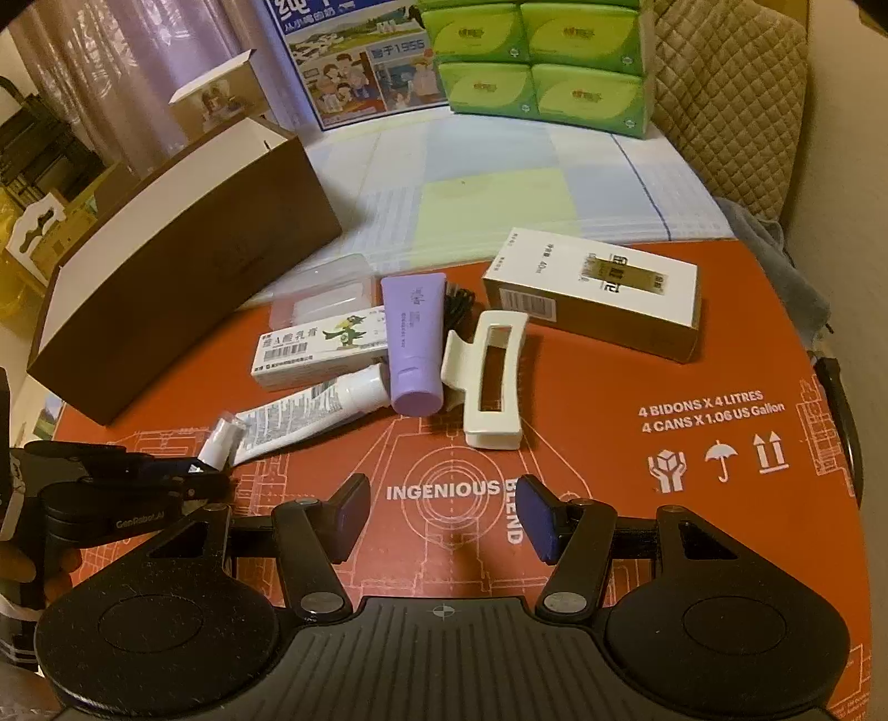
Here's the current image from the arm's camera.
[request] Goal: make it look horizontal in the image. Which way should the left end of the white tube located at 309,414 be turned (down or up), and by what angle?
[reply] turn it up by 23 deg
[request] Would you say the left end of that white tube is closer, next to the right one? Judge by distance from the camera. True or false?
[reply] false
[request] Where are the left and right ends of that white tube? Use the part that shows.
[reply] 226,449 and 392,379
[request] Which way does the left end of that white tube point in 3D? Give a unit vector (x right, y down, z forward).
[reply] (-0.90, 0.37, 0.22)
